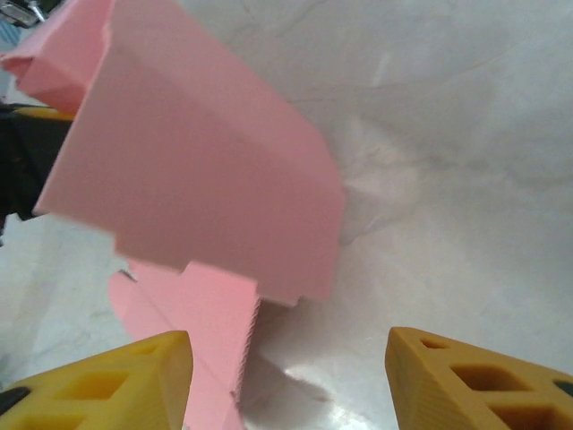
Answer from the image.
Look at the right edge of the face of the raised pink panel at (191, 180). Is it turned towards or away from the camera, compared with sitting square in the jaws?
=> Away.
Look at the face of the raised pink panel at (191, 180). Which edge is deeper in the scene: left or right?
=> Right.
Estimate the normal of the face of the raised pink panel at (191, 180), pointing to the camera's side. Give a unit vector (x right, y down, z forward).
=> x=0.76, y=-0.01, z=-0.65
